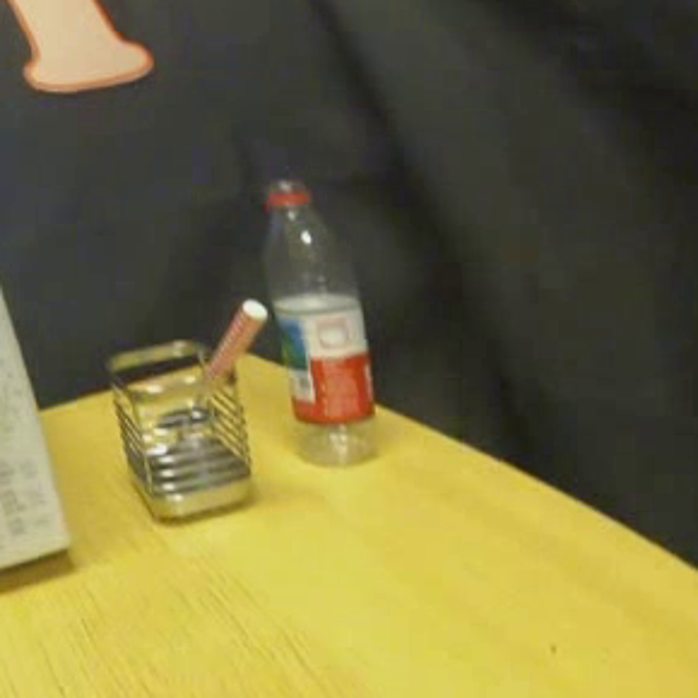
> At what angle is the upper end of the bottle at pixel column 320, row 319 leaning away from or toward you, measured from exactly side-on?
toward by 6 deg
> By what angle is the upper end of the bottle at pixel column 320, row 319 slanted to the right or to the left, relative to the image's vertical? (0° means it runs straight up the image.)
left by 13 deg
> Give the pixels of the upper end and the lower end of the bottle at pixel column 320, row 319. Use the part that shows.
column 281, row 179 and column 344, row 462
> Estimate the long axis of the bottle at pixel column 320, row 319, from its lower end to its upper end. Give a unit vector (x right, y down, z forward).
[-0.12, -0.98, -0.15]
